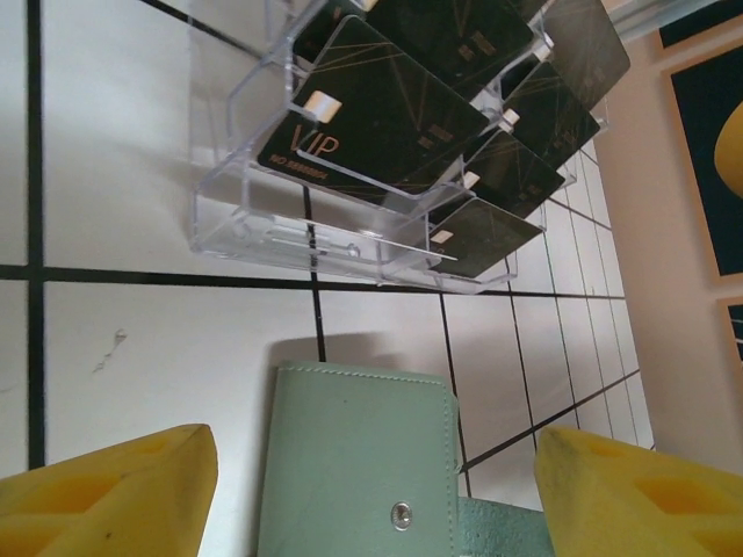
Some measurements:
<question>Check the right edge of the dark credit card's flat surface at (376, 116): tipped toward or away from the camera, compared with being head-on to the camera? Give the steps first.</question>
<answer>Normal (right, down, forward): [0.46, 0.73, -0.50]
Result: Away</answer>
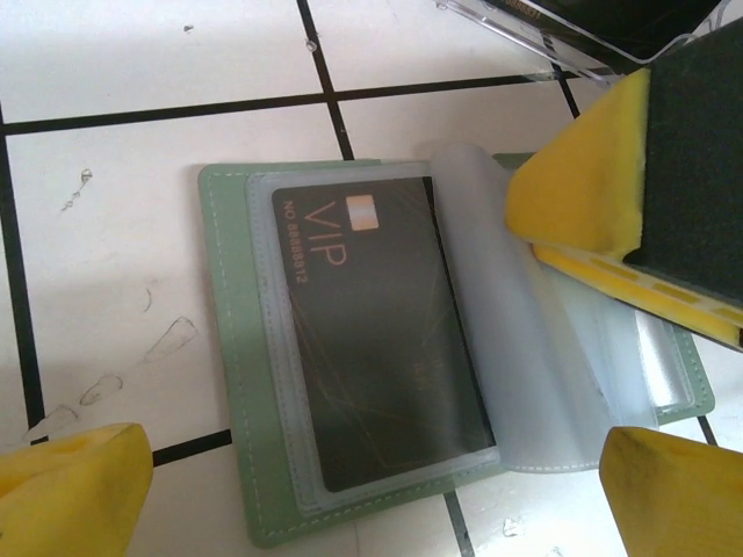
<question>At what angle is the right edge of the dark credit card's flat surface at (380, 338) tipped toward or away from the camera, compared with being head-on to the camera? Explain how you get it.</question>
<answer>Normal (right, down, forward): [0.27, -0.24, -0.93]
Result: 17 degrees away</answer>
